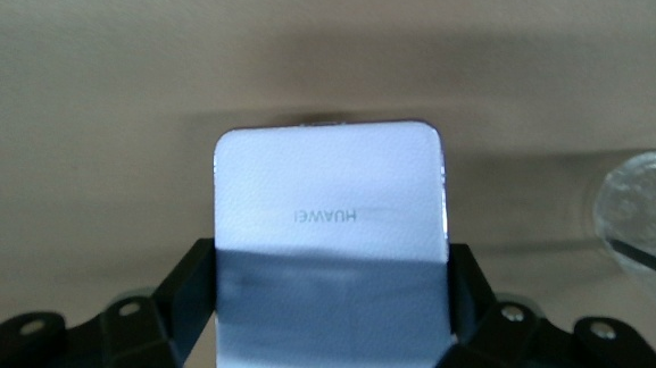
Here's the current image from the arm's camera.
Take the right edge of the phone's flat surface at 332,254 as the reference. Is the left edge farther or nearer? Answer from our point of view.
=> Farther.
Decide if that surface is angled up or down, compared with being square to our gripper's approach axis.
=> Up.
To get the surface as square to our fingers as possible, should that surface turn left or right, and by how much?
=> Turn it right by 5 degrees.
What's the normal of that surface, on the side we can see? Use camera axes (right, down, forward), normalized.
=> (-0.16, 0.07, -0.98)
